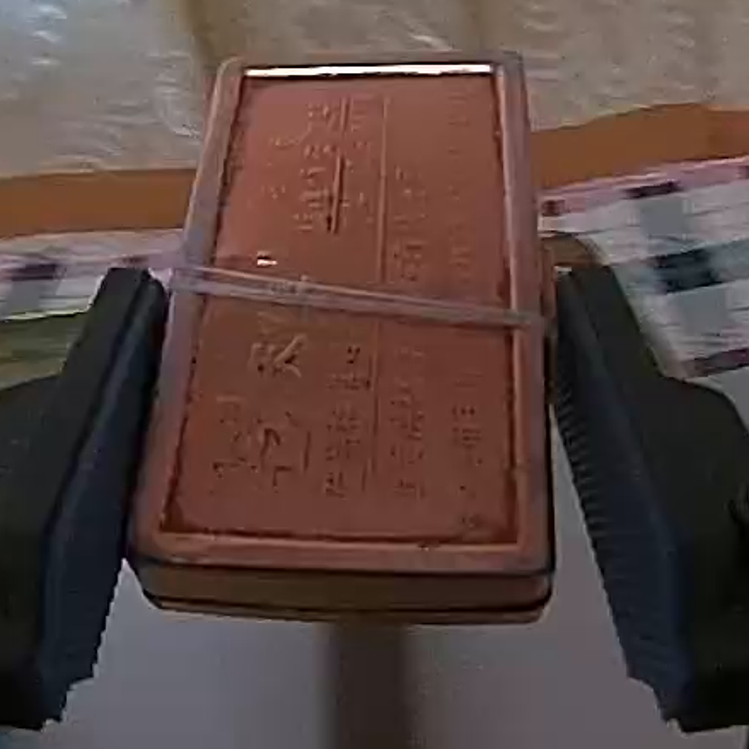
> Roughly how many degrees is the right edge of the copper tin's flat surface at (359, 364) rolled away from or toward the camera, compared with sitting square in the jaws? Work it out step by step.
Normal (right, down, forward): x=-0.06, y=-0.50, z=-0.86
Line between the fingertips: x=1.00, y=0.00, z=0.03
Result: 4 degrees toward
